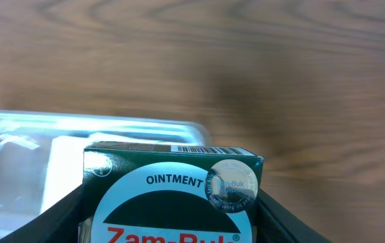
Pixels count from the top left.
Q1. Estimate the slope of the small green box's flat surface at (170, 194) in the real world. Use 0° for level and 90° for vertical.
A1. 17 deg

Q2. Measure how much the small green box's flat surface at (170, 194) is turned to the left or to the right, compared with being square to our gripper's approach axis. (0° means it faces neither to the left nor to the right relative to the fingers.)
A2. 1 deg left

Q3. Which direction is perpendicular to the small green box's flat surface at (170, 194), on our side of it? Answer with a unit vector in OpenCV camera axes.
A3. x=0.08, y=0.05, z=-1.00

